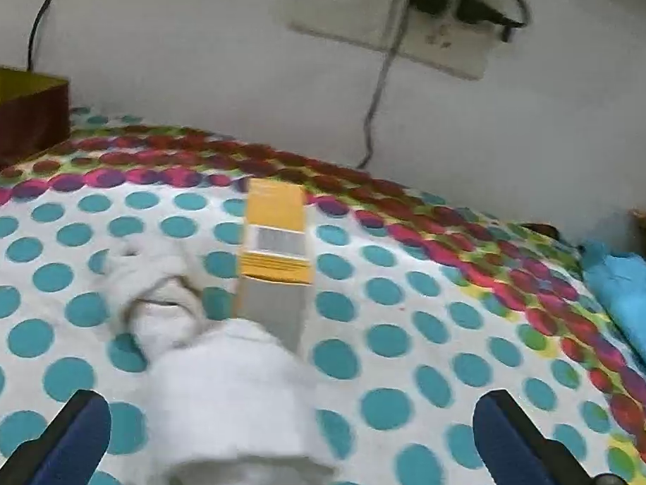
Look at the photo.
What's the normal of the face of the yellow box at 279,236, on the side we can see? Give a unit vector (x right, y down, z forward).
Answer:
[0.23, -0.82, -0.53]
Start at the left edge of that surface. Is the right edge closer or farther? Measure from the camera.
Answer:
farther
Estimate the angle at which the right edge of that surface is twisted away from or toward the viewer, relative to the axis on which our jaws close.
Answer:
11° away from the viewer
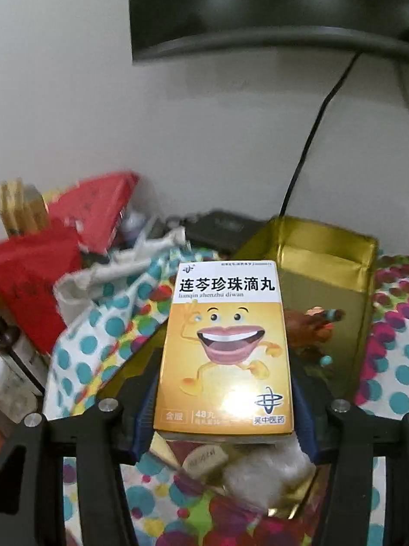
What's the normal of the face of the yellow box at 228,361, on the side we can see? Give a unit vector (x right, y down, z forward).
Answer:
[-0.11, -0.68, -0.73]
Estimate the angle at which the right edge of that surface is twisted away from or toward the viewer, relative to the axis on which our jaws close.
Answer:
4° toward the viewer
